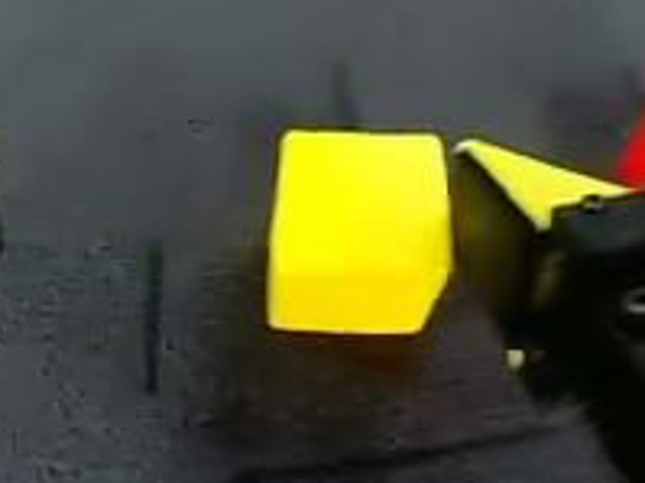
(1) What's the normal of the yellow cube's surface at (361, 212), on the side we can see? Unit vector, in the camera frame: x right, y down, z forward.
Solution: [0.08, -0.44, -0.89]
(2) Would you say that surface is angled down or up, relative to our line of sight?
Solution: Up.
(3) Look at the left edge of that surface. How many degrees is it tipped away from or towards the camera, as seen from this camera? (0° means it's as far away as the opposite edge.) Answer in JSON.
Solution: {"direction": "towards", "degrees": 8}
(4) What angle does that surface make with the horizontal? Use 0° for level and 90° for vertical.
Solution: 3 deg.
